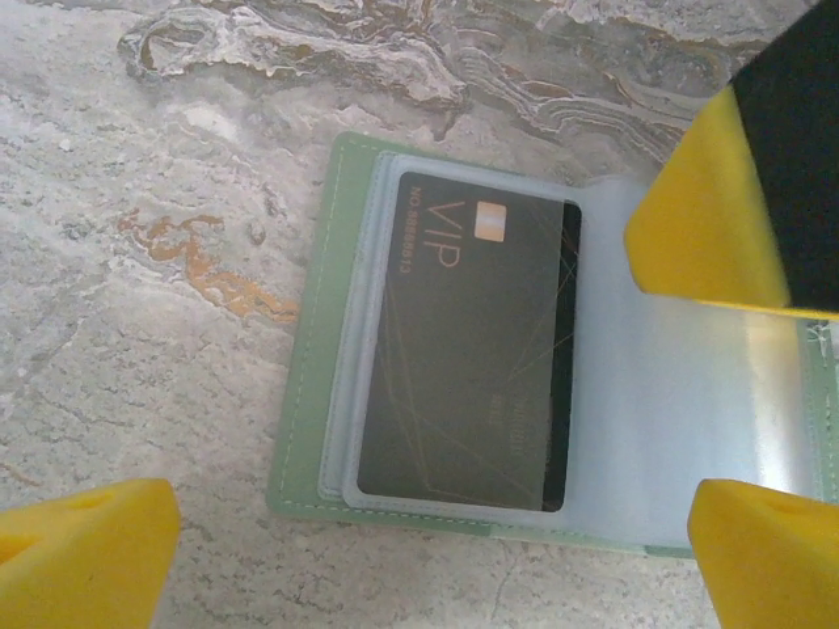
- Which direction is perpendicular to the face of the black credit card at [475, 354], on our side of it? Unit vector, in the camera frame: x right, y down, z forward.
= (0.13, -0.20, -0.97)
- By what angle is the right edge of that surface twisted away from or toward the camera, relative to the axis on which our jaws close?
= 9 deg away from the camera
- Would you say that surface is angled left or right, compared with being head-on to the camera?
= right
